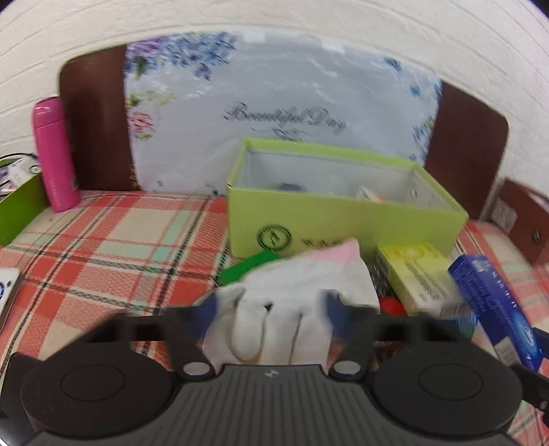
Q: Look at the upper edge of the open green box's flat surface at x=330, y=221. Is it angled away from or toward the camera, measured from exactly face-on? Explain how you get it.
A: Normal (right, down, forward): x=-0.02, y=0.60, z=-0.80
Result: Toward the camera.
